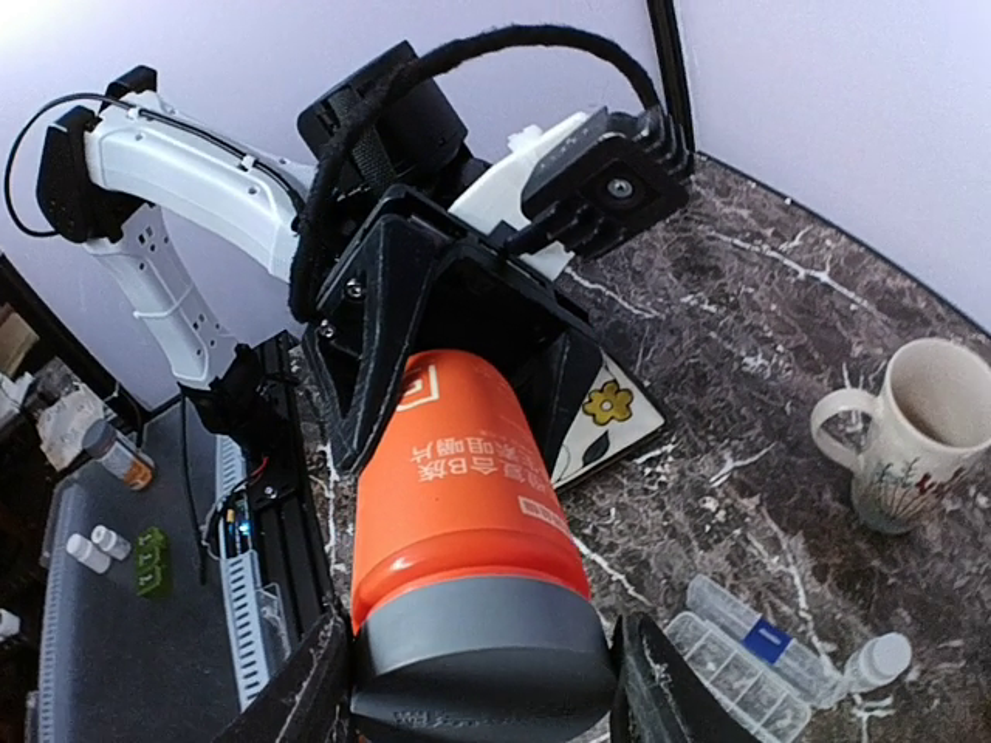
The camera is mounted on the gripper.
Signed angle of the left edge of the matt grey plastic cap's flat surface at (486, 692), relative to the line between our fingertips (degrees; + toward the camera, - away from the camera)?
6
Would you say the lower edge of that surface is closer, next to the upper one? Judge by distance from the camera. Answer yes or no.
No
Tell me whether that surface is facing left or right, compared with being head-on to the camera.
Right
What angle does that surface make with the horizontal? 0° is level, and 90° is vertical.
68°
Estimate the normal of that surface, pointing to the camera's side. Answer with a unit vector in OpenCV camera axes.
x=0.12, y=0.38, z=-0.92
